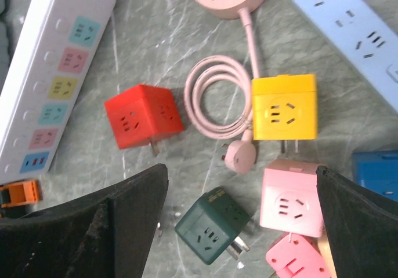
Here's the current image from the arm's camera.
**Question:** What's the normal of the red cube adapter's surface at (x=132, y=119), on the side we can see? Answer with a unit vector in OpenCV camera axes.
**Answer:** [-0.48, 0.08, -0.88]

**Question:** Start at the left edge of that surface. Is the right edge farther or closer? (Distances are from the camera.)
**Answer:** Closer

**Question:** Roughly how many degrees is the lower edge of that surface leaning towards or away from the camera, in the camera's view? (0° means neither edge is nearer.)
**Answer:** 1 degree away

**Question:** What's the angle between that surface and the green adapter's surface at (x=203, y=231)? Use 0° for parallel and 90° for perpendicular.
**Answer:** 2 degrees

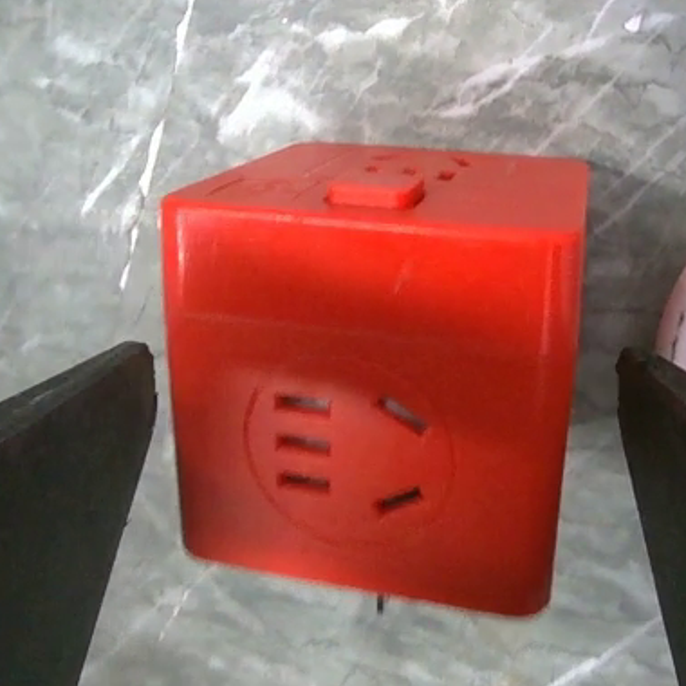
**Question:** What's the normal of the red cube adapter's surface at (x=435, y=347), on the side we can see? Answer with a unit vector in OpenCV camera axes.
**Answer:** [-0.31, 0.38, -0.87]

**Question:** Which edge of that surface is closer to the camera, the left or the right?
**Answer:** Right

